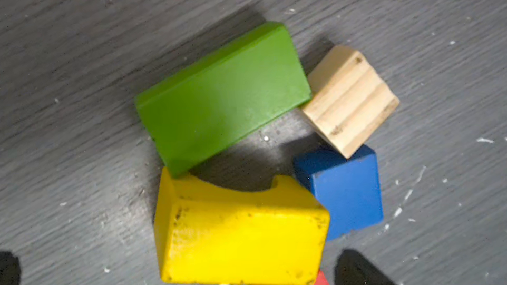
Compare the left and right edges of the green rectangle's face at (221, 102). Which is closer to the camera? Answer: the left edge
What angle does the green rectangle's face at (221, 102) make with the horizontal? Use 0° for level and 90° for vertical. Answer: 1 degree
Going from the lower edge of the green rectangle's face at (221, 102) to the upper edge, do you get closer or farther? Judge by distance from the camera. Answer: closer
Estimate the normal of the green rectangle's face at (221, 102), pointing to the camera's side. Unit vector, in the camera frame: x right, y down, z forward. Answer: x=0.36, y=0.37, z=-0.85
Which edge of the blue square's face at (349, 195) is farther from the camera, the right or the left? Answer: the right edge
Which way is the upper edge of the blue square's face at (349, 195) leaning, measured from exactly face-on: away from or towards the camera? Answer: towards the camera
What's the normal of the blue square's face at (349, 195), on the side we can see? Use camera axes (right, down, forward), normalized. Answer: x=0.31, y=0.36, z=-0.88
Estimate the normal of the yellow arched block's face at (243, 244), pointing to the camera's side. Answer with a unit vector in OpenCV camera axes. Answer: x=0.37, y=0.35, z=-0.86
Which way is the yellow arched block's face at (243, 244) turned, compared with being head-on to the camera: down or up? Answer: down
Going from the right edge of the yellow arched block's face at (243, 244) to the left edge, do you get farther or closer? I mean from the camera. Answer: closer
